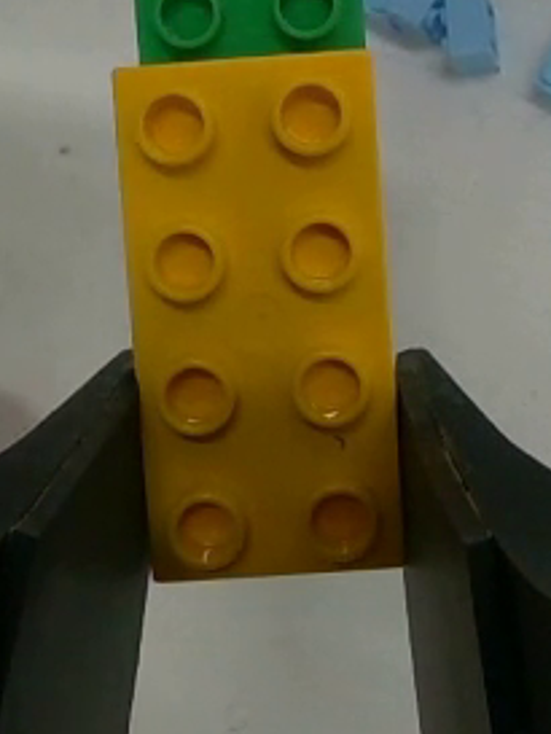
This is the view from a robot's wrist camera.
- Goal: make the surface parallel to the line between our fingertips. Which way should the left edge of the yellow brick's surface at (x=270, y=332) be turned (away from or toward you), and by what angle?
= turn it 1 degree away from me
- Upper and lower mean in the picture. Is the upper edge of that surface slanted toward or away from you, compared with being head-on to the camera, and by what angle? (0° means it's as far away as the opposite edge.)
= 3 degrees toward
